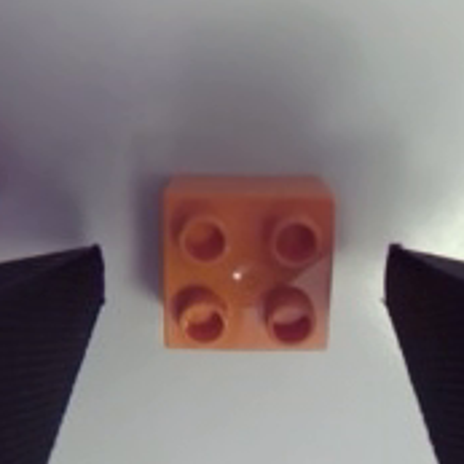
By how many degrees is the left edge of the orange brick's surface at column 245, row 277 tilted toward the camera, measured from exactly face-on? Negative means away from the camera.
1
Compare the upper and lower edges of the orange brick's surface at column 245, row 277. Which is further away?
Lower
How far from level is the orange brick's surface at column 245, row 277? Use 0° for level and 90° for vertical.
3°
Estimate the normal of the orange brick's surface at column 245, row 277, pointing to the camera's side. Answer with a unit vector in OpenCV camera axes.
x=0.00, y=0.23, z=-0.97
